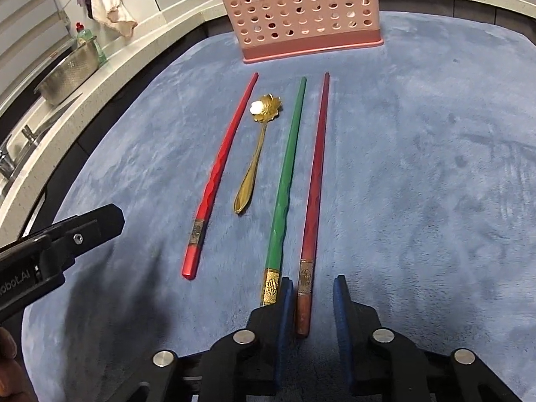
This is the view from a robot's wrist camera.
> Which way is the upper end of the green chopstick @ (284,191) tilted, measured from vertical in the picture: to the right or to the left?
Right.
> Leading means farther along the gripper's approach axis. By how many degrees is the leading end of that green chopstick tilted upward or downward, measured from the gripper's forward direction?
43° up.
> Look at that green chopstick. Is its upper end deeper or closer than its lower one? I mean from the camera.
Deeper.
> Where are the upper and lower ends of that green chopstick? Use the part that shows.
(304,77) and (268,306)
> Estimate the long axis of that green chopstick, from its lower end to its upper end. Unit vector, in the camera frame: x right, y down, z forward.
(0.15, -0.81, 0.57)
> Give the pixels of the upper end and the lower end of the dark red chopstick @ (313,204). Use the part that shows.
(327,72) and (299,337)
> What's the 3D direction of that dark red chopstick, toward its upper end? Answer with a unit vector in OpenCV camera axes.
(0.18, -0.81, 0.56)
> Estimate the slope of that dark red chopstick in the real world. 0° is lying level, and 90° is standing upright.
1°.
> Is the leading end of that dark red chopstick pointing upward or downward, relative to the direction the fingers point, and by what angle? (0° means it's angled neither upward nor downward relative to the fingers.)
43° up.
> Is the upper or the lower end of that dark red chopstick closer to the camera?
Lower.
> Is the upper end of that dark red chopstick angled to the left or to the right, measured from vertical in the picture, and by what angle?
6° right.
